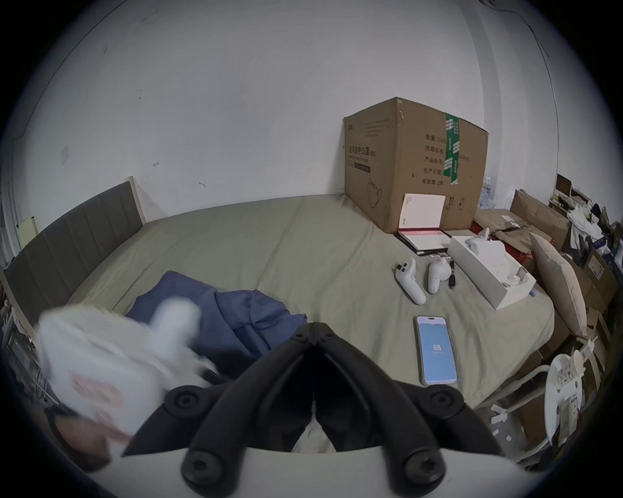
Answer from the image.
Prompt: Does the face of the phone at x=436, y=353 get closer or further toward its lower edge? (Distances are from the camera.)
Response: closer

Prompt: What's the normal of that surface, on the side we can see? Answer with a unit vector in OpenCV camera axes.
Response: [-0.05, -0.85, -0.52]

